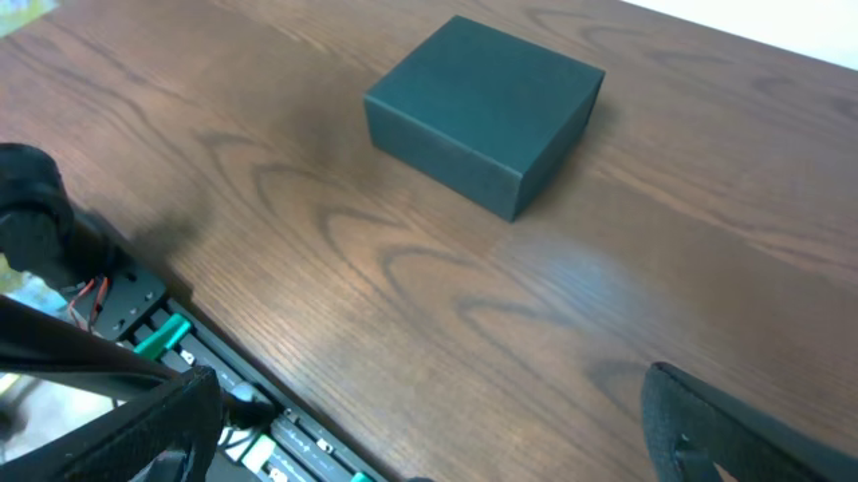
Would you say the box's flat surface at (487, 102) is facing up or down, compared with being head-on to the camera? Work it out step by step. Normal (right, down, forward): [-0.06, -0.50, -0.87]
Result: up
